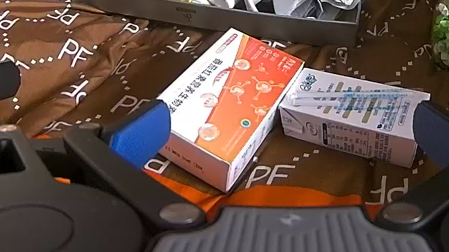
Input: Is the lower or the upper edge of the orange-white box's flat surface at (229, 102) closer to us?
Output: Lower.
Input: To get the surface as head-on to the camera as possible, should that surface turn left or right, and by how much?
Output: Turn it left by 6°.
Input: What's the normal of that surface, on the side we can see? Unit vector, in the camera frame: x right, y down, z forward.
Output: x=0.06, y=-0.59, z=-0.80
